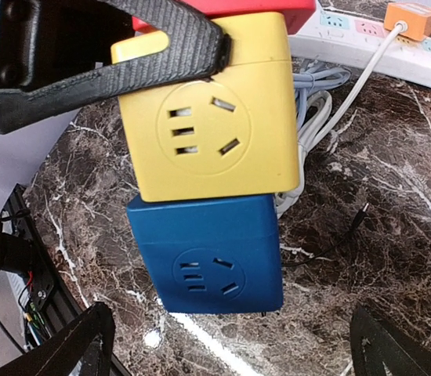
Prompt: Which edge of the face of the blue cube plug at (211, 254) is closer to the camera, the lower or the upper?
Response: Upper.

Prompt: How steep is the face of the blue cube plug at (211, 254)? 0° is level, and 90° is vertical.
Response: 47°.

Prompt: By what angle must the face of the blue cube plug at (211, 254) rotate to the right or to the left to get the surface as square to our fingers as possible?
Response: Turn it right by 4°.

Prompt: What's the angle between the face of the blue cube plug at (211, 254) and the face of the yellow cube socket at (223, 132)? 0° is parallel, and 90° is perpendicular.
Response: 1°.

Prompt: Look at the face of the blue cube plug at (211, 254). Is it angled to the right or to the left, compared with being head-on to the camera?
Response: Left.

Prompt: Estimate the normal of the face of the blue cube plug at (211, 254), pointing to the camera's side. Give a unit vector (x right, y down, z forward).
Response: x=-0.15, y=0.38, z=-0.91

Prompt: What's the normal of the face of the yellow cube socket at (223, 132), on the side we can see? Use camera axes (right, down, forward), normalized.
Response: x=-0.15, y=0.40, z=-0.90

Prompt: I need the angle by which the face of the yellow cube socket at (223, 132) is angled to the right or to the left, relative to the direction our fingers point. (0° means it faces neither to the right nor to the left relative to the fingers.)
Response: Left by 4°.

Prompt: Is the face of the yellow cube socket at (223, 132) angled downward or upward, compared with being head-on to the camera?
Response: Down.

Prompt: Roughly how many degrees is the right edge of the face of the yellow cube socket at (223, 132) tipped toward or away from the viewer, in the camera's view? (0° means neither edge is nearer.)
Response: Toward by 7°.

